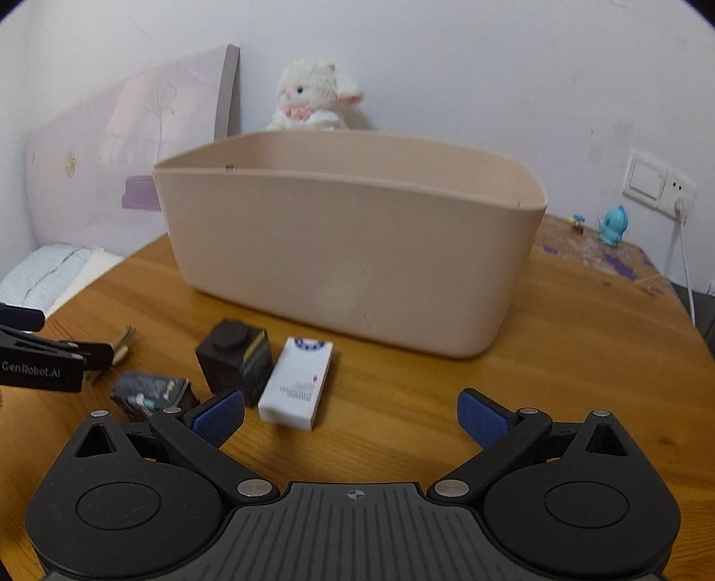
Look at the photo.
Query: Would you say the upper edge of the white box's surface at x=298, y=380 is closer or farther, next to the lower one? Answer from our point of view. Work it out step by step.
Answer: Normal (right, down, forward): x=0.06, y=-0.83, z=-0.55
Result: farther
